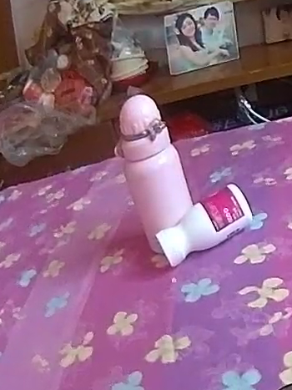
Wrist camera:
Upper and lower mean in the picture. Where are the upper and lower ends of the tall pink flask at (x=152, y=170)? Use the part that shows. (x=134, y=94) and (x=175, y=245)
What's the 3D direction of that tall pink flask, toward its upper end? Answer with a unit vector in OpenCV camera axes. [-0.31, -0.93, -0.22]
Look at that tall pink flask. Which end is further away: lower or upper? the lower end
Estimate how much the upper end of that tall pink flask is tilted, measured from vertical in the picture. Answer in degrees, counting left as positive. 15
